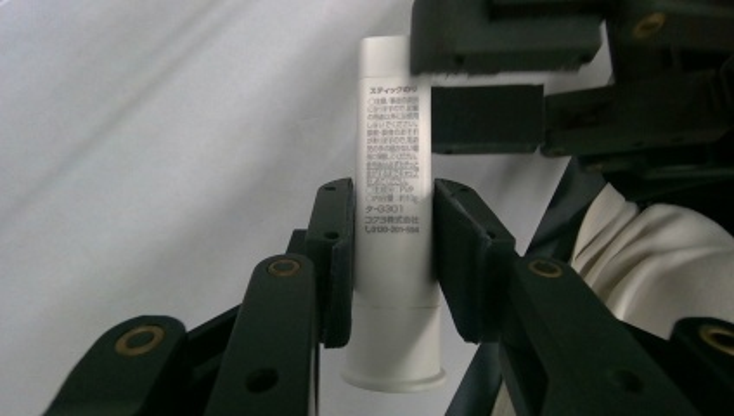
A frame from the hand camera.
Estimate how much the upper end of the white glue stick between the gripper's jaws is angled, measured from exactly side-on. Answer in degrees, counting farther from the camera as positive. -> -3
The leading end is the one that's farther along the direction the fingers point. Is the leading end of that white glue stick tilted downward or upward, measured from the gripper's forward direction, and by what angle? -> Up by 73 deg
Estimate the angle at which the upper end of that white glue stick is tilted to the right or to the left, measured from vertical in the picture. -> Left by 2 deg
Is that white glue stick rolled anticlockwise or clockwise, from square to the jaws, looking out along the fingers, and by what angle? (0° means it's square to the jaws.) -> Anticlockwise by 3 deg
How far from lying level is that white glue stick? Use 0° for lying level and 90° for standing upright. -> 6 deg
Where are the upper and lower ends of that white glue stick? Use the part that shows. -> (x=387, y=36) and (x=400, y=391)
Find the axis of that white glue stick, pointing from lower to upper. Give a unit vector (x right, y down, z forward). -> [-0.04, -1.00, -0.03]
